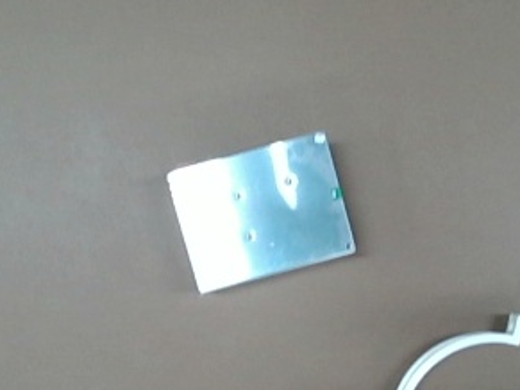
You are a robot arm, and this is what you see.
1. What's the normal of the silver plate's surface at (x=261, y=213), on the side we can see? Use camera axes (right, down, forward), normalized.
[-0.03, -0.05, -1.00]
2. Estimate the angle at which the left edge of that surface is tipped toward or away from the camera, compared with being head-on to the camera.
2 deg away from the camera
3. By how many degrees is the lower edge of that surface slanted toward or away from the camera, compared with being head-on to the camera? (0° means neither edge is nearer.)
2 deg toward the camera
